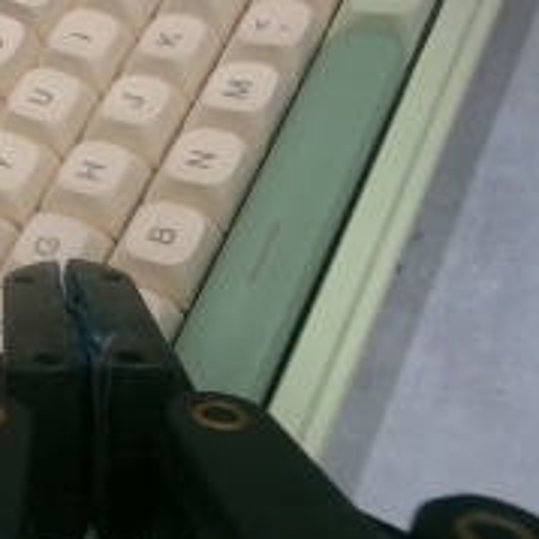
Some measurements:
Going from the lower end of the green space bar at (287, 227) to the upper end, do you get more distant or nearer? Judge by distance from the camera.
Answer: more distant
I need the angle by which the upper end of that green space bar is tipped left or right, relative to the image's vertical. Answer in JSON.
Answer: {"direction": "right", "degrees": 25}
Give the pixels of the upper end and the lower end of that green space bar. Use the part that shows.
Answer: (378, 30) and (210, 392)
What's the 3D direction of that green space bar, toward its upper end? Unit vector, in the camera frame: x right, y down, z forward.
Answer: [0.33, -0.78, 0.53]
